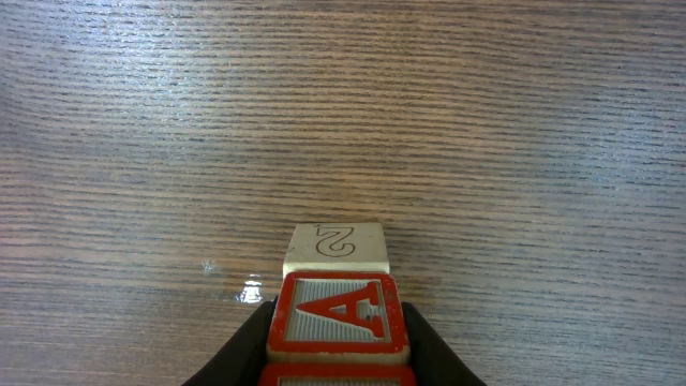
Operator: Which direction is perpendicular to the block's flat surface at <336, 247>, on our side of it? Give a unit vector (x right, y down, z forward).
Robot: (-0.01, -0.94, -0.33)
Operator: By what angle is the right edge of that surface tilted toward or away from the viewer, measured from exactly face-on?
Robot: Toward by 2°
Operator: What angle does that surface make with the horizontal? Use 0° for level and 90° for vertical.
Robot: 88°
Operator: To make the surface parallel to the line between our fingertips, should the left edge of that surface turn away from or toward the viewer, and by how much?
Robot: Turn it toward the viewer by 1°
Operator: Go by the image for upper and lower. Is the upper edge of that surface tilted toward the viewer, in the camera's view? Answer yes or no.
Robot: No
